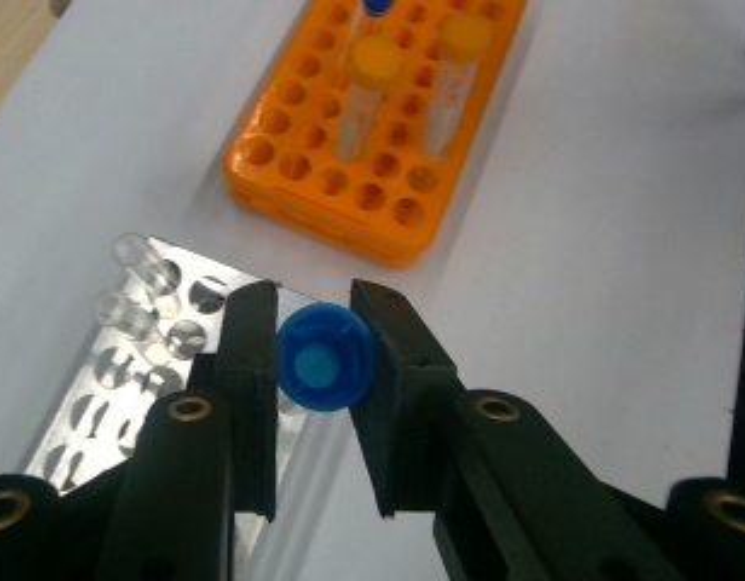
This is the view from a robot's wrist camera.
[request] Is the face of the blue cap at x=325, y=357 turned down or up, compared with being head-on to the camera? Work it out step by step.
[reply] Normal (right, down, forward): (0.11, 0.12, -0.99)
Result: down
